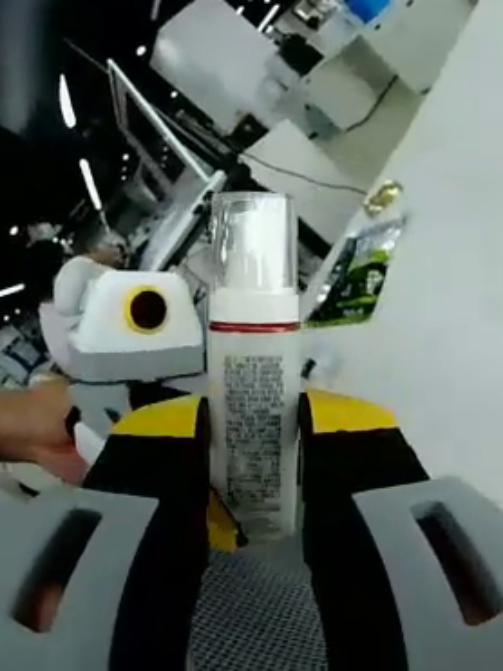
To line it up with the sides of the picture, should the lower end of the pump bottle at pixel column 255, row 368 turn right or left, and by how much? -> turn it 1° left
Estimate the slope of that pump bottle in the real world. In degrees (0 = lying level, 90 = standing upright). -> 40°
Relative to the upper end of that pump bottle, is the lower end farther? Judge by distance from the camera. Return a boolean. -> true
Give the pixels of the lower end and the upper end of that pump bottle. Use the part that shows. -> column 258, row 541 and column 252, row 192
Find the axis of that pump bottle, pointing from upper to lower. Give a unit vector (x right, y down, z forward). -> [0.02, 0.97, 0.24]
